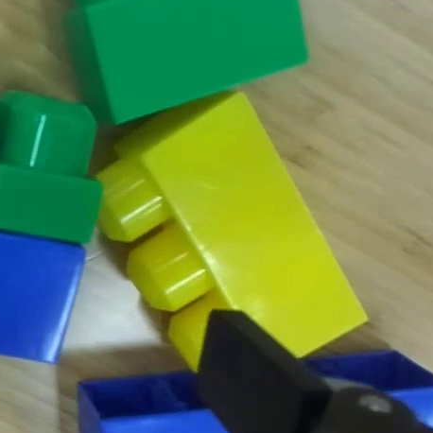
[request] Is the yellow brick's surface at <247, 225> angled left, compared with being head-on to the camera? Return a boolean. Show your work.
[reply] Normal (right, down, forward): [0.38, 0.20, -0.90]
Result: False
